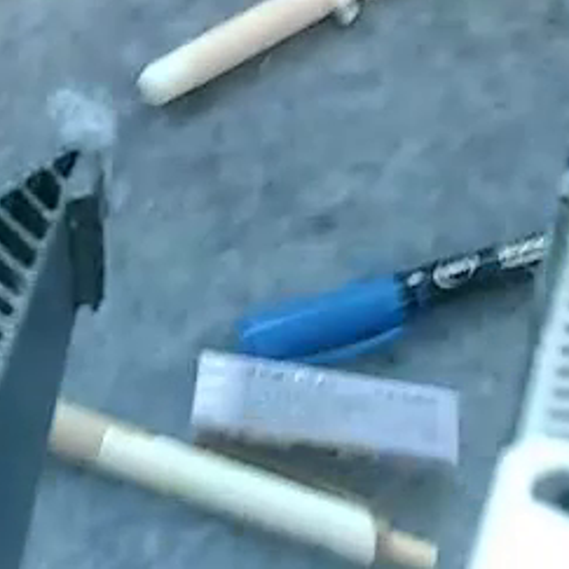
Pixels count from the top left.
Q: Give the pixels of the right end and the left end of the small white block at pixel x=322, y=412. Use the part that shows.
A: x=459, y=432 and x=192, y=392
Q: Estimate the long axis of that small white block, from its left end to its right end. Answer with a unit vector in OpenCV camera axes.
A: x=0.99, y=0.11, z=0.00
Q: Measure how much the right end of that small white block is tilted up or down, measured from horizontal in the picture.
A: down by 9°
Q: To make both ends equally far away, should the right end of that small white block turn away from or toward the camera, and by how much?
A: turn it toward the camera by 3°
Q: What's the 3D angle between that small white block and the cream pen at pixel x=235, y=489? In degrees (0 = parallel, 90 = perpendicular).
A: 9°
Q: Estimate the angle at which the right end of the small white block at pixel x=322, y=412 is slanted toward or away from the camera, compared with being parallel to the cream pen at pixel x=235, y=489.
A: 0°
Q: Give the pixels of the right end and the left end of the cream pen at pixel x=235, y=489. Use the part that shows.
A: x=433, y=554 and x=51, y=428
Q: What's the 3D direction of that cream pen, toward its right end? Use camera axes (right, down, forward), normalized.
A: x=0.97, y=0.25, z=-0.01
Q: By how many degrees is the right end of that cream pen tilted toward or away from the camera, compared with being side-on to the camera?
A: toward by 1°
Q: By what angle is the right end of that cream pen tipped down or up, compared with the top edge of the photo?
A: down by 18°
